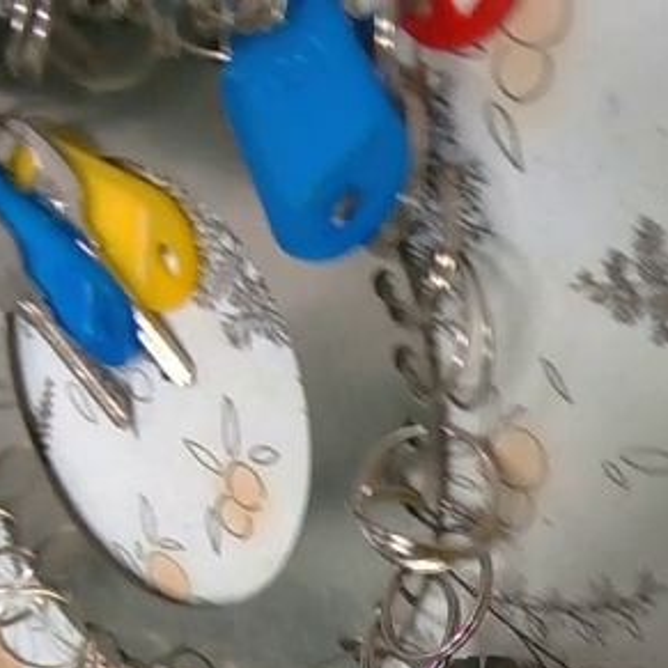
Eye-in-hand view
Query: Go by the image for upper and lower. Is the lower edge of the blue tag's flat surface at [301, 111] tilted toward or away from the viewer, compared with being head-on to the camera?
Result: Toward
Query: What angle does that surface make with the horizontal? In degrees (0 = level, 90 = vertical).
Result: 27°
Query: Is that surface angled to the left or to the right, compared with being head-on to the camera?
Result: Left
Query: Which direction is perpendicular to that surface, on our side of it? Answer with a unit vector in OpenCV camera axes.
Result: x=-0.57, y=-0.33, z=-0.75
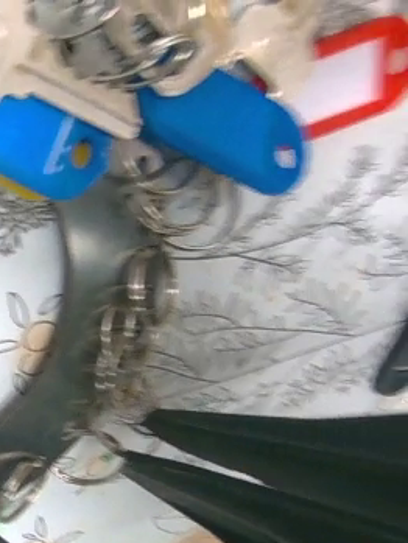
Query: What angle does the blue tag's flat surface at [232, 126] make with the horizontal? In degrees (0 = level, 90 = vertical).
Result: 22°
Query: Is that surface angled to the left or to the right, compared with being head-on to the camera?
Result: Right
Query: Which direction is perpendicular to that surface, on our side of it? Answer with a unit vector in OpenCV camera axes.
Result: x=0.68, y=0.00, z=-0.73
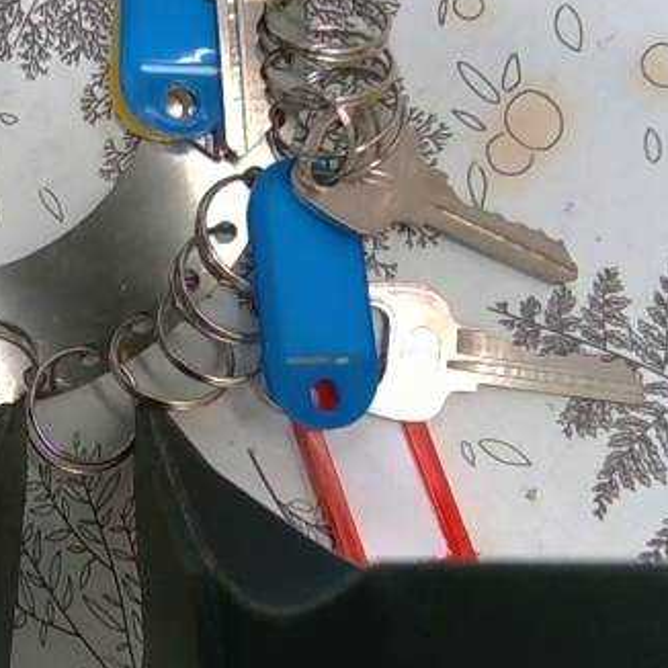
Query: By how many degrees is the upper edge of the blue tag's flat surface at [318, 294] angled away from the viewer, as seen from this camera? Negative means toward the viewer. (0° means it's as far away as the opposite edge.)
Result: 15
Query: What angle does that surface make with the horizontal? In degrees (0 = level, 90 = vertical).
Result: 13°
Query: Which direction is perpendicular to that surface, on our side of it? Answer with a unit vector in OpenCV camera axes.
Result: x=0.26, y=-0.21, z=-0.94
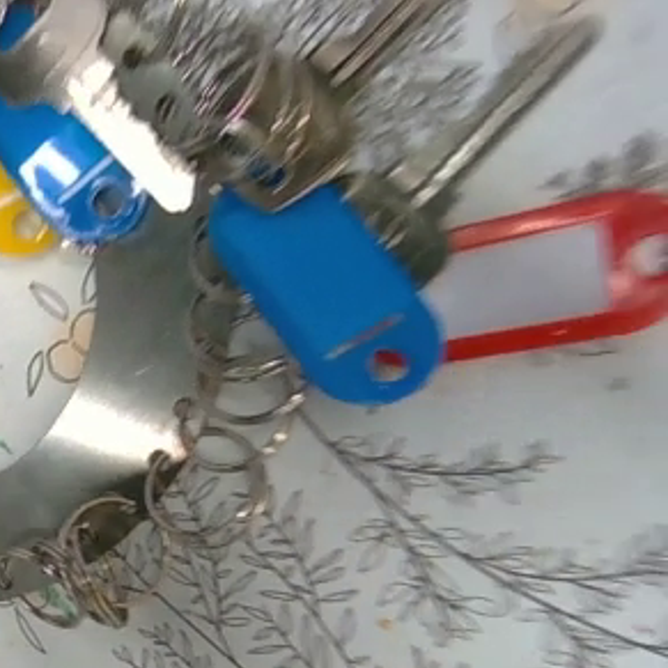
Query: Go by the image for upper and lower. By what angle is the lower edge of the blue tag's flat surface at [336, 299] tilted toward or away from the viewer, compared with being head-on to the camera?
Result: Toward by 24°
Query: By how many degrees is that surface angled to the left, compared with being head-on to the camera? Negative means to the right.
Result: -6
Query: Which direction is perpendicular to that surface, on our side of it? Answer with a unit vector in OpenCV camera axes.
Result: x=0.10, y=-0.37, z=-0.92
